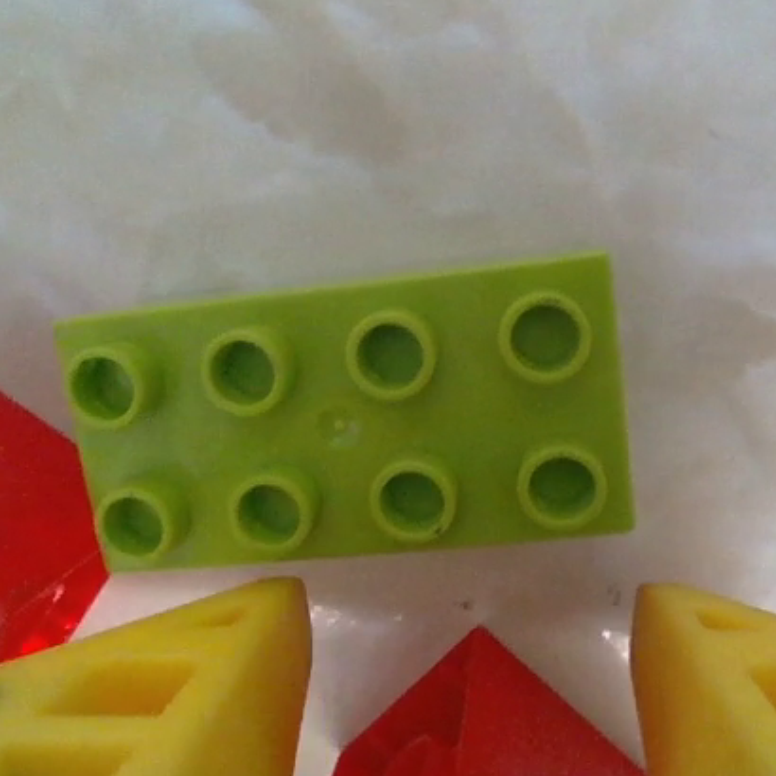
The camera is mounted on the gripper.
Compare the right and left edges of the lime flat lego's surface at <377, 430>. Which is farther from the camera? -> the left edge
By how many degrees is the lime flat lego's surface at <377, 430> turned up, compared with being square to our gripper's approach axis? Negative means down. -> 16
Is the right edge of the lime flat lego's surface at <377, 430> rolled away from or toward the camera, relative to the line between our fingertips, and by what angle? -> toward the camera by 5°
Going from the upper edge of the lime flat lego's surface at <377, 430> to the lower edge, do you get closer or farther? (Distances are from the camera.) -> farther
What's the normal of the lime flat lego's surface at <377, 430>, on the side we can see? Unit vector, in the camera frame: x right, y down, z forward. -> (-0.19, 0.22, -0.96)
